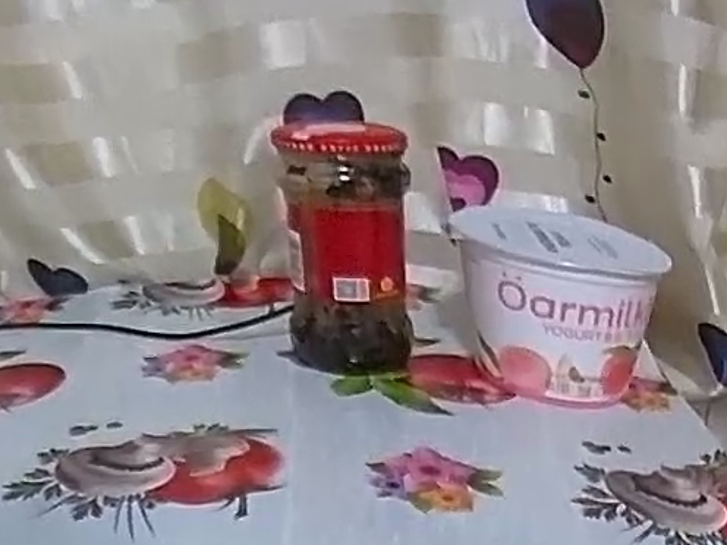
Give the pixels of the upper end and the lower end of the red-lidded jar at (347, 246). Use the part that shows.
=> (336, 121) and (354, 374)
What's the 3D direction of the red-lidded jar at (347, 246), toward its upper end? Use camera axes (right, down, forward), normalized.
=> x=-0.01, y=-0.95, z=-0.30
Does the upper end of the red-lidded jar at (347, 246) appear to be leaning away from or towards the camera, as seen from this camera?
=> towards
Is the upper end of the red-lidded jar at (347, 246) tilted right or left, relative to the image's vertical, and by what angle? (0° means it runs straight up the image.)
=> left by 4°
